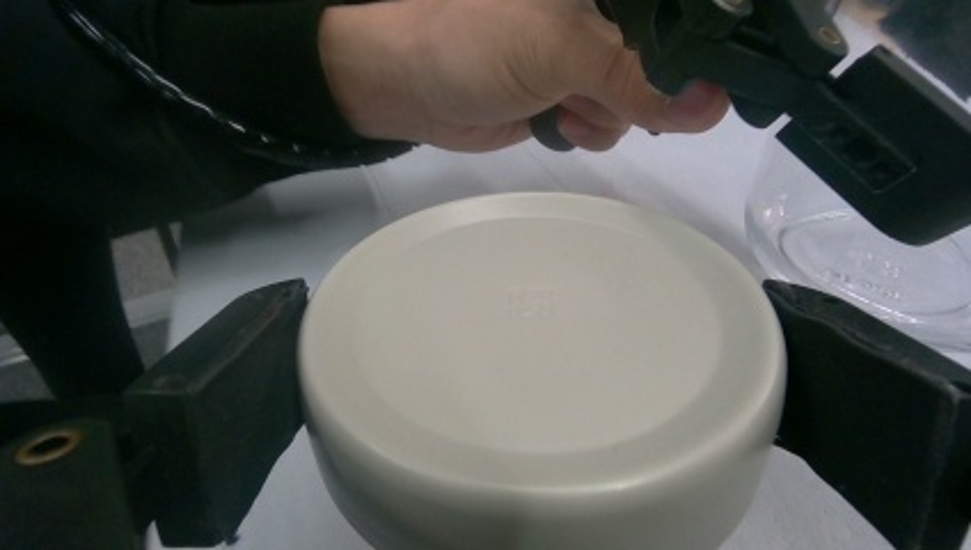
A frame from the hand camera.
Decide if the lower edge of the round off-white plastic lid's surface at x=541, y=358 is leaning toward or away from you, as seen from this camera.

Toward

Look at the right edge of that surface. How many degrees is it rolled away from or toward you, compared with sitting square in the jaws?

Toward by 3 degrees

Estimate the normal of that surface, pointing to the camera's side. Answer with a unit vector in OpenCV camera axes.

(-0.04, -0.74, -0.68)

